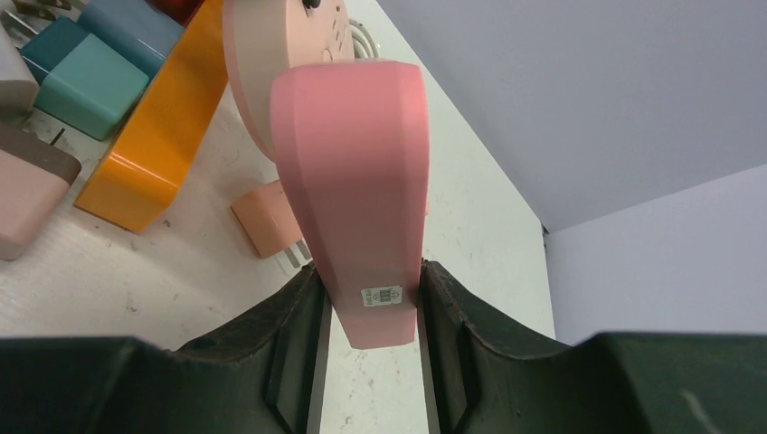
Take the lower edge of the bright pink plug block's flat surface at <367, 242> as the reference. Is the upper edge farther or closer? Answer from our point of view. closer
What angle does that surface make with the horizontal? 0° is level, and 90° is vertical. 86 degrees
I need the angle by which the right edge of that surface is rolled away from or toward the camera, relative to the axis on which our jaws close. 3 degrees away from the camera
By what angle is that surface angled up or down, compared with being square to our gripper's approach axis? 6 degrees down
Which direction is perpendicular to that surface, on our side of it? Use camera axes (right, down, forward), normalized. [0.06, 0.83, -0.56]
